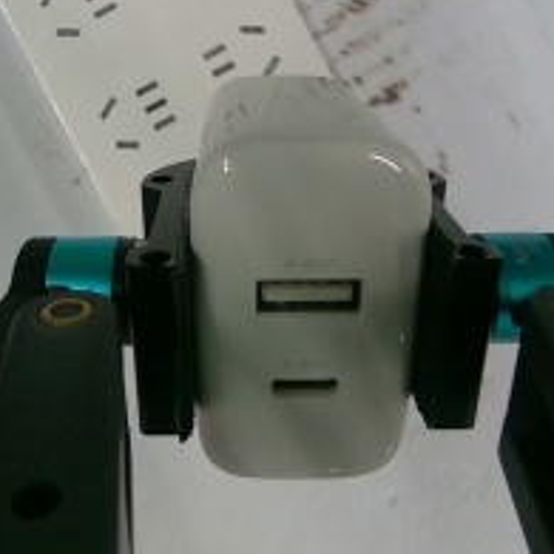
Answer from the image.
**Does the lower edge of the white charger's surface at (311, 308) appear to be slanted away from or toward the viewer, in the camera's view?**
away from the viewer

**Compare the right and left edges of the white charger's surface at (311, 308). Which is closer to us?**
the left edge

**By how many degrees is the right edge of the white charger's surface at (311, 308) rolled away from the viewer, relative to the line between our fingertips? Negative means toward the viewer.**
1

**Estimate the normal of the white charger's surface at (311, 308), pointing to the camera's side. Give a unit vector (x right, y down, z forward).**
(0.10, 0.39, -0.92)

